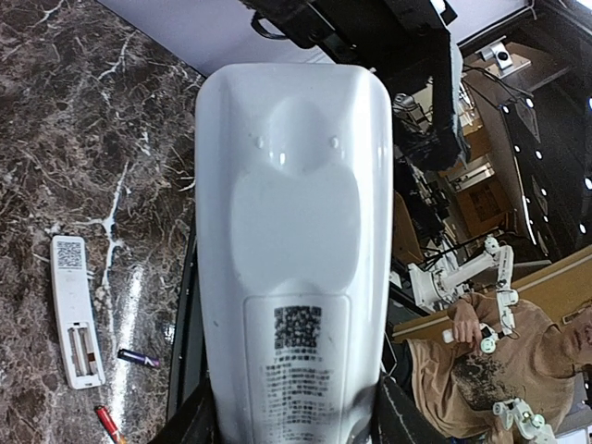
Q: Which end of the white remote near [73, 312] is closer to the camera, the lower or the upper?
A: lower
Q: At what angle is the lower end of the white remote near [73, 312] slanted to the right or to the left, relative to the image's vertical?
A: 9 degrees right
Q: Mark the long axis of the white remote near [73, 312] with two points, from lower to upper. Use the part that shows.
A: [89, 387] and [66, 235]
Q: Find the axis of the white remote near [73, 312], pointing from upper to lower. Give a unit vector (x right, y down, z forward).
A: [0.28, 0.92, -0.27]
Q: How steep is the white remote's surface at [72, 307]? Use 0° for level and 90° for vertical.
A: 2 degrees
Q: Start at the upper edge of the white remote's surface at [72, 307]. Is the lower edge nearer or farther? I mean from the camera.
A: nearer
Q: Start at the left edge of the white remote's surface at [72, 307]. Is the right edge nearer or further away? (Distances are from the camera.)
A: further away
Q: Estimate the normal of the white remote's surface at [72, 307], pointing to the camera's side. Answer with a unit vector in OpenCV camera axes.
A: [0.76, -0.39, -0.52]
